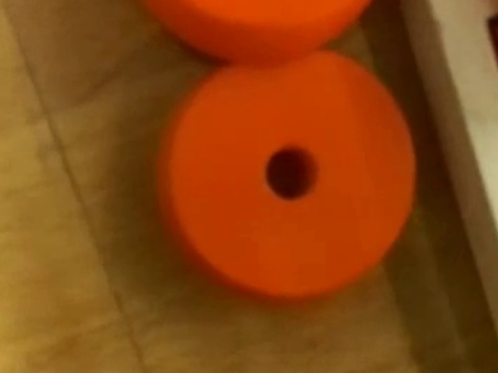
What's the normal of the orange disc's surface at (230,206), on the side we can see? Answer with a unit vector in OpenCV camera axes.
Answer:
(0.21, -0.07, -0.98)
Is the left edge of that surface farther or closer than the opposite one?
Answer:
closer
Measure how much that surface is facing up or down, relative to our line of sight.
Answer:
up by 3°
